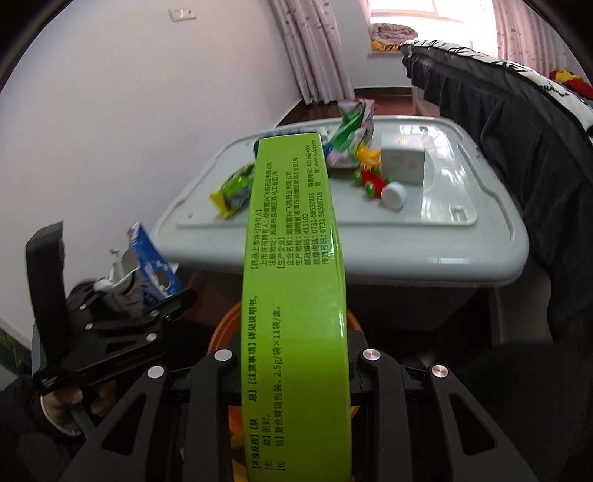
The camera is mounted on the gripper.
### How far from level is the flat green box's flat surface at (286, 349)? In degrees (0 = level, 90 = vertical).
18 deg

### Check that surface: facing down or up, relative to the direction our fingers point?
up

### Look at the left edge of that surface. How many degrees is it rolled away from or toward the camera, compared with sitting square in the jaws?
5 deg away

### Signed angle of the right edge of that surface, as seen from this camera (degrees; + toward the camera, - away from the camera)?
8

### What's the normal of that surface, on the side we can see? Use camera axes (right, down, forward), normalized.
x=-0.09, y=-0.47, z=-0.88

